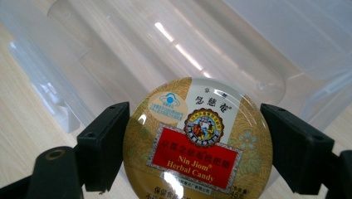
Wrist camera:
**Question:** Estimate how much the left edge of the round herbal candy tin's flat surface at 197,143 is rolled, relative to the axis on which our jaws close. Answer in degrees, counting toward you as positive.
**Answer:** -4

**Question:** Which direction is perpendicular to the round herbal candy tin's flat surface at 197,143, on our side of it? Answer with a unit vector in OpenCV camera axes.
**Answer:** [-0.06, -0.07, -1.00]

